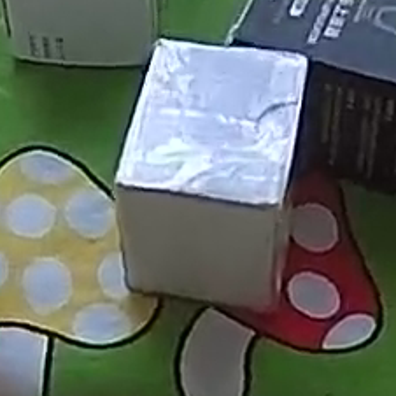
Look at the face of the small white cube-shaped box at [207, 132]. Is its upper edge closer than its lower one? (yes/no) no
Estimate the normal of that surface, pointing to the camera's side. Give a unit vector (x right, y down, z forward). x=-0.04, y=-0.56, z=-0.83
